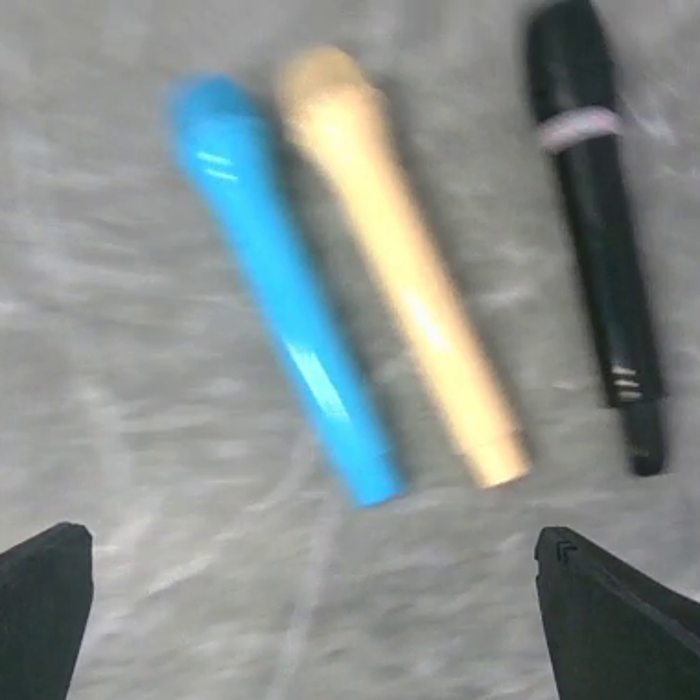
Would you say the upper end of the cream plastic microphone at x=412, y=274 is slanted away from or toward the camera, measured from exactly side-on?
Away

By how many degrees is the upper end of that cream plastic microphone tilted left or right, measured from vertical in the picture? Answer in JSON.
{"direction": "left", "degrees": 25}

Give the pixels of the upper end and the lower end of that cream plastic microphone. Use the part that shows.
x=308, y=50 and x=507, y=481

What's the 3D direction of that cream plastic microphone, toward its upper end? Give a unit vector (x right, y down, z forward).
[-0.42, -0.90, 0.11]

